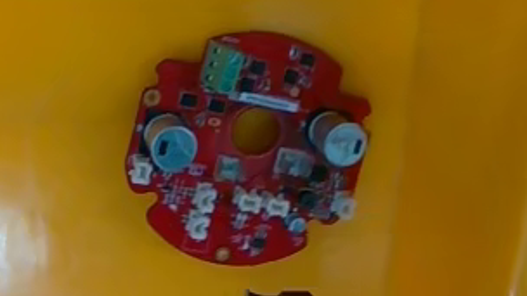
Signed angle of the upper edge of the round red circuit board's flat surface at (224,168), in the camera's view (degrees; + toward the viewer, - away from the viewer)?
24

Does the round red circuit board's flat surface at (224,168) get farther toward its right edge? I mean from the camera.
Yes.

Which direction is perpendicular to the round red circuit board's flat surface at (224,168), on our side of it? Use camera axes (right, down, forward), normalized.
x=0.33, y=0.37, z=-0.87

